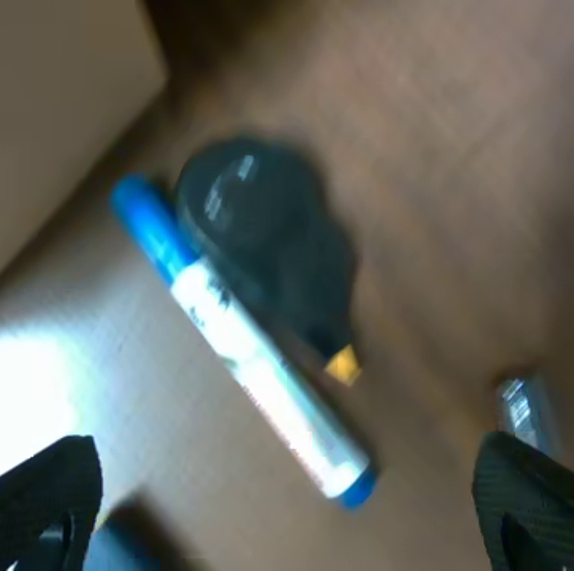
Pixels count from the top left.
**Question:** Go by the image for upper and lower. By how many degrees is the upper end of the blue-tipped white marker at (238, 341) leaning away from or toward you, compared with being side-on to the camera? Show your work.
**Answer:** Ends: upper (115, 184); lower (365, 501)
Axis, lower to upper (right, down, forward): [-0.62, -0.79, -0.02]
Result: 3° toward me.

